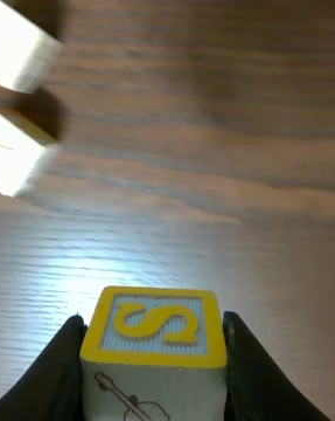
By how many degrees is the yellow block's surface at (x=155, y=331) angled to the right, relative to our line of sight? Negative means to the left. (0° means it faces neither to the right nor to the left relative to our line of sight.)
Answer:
4
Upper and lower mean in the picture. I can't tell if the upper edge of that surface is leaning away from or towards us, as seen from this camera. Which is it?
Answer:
away from us
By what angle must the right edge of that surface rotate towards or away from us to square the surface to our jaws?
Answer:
turn it 2° towards us
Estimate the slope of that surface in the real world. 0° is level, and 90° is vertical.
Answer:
83°
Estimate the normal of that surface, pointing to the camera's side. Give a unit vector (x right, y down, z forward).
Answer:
(0.05, -0.93, -0.35)
